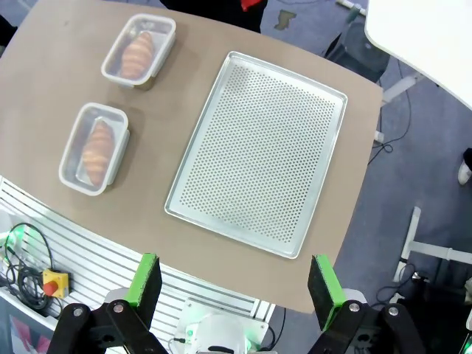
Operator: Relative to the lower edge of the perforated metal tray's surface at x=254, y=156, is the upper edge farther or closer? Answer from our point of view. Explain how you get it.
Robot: Normal (right, down, forward): (0.03, -0.10, -1.00)
Result: Farther
